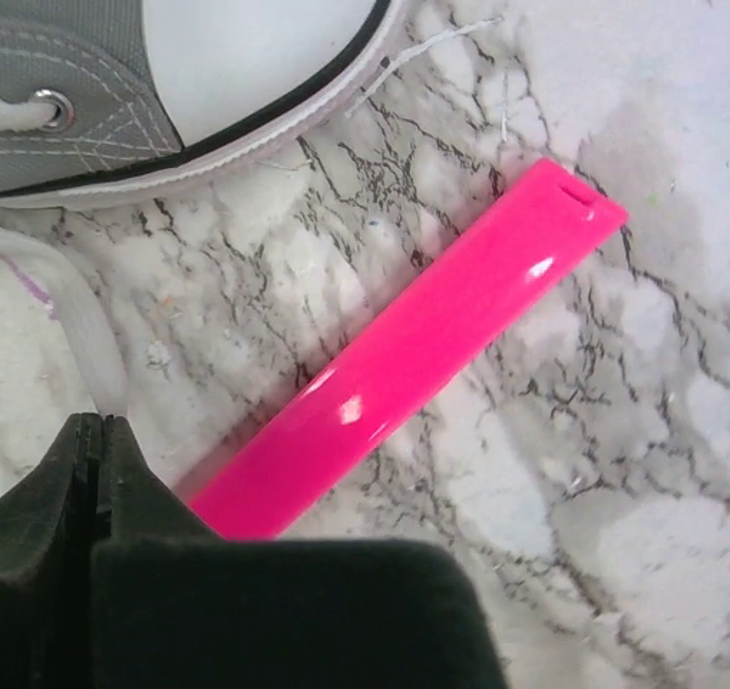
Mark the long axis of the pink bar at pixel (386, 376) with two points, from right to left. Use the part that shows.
(586, 183) and (218, 538)

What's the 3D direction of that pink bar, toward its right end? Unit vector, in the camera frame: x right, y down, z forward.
(0.69, -0.73, 0.01)

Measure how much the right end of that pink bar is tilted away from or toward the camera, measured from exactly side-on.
toward by 1 deg

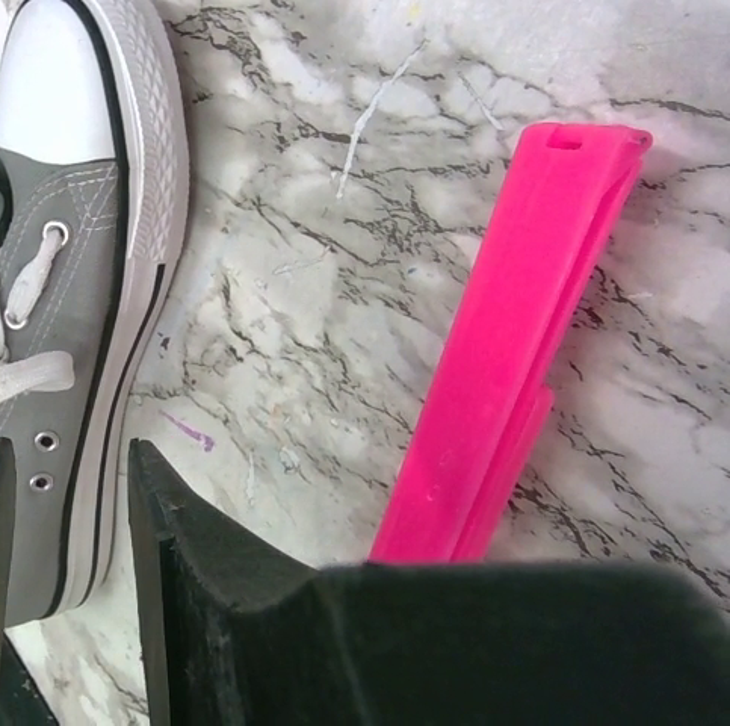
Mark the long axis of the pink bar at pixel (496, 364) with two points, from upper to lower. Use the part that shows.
(584, 122) and (416, 579)

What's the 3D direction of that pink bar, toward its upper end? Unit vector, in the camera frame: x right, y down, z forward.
(0.25, -0.93, -0.27)

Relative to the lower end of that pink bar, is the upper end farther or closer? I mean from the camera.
closer

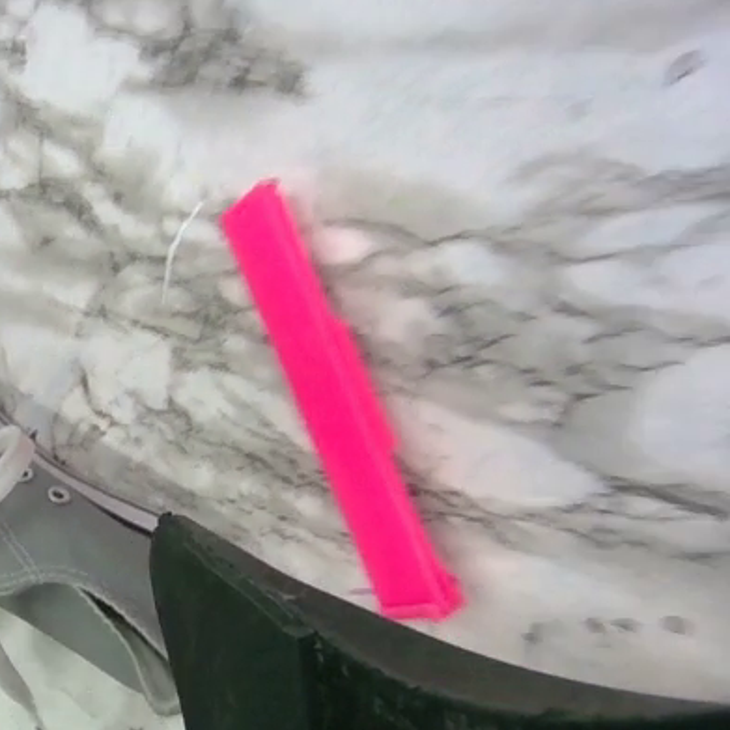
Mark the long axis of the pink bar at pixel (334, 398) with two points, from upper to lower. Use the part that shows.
(245, 191) and (428, 621)

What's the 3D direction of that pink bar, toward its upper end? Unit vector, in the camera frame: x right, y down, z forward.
(-0.37, -0.92, 0.09)

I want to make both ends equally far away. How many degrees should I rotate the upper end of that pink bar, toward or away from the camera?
turn it toward the camera by 4 deg

